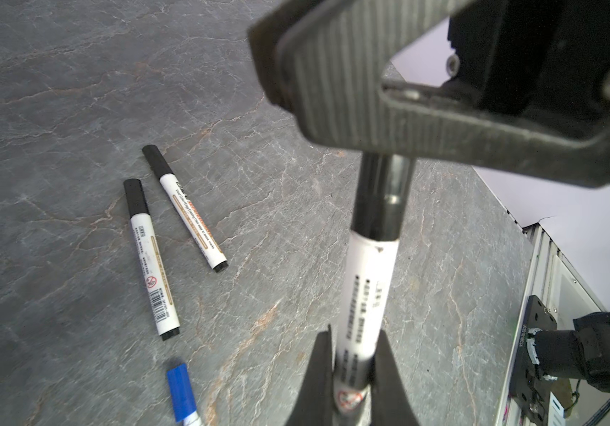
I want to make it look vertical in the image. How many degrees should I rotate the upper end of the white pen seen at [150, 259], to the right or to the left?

Turn it right by 14°

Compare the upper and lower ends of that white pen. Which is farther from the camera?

Upper

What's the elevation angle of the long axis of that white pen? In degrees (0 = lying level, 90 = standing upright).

1°

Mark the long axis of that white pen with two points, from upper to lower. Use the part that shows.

[130, 179] and [169, 338]

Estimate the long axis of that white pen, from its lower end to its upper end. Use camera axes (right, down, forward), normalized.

[-0.38, -0.88, 0.28]

